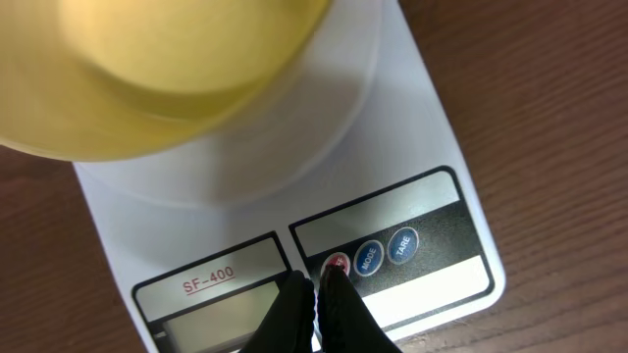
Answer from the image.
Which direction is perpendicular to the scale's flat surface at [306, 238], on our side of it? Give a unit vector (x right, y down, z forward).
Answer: (-0.06, 0.08, -1.00)
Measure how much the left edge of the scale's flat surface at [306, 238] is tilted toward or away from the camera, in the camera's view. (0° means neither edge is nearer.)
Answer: Away from the camera by 5 degrees
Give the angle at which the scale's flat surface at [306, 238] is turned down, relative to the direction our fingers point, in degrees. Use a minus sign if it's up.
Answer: -22
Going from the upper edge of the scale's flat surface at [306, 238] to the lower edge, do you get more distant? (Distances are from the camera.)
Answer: Yep
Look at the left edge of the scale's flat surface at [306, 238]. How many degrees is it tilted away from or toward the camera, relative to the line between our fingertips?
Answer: Away from the camera by 3 degrees
